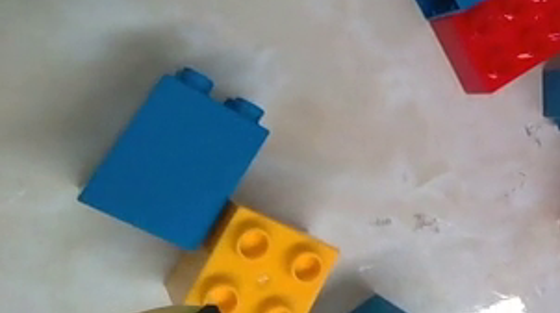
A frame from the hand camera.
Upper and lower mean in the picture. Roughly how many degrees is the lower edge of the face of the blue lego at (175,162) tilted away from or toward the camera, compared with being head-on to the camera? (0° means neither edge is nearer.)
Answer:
3 deg away from the camera
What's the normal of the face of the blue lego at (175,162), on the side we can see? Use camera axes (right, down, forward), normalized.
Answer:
x=0.19, y=0.05, z=-0.98
